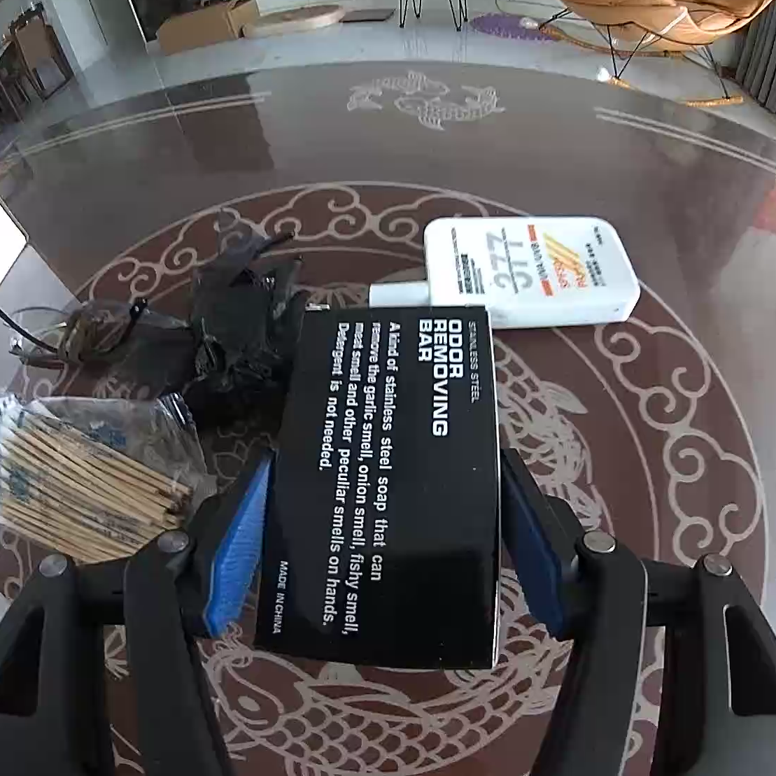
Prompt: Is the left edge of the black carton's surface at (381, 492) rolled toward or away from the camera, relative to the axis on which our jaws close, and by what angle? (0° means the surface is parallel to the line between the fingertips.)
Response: 6° away.

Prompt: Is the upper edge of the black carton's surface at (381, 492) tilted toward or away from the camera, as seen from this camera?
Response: Away.

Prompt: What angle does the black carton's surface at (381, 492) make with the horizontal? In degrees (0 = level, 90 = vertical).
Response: 1°.

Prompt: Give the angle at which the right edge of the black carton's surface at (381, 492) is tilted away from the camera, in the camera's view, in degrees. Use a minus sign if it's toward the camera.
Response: -6

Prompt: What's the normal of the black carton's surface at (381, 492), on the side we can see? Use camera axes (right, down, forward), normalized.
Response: (-0.09, -0.44, -0.89)

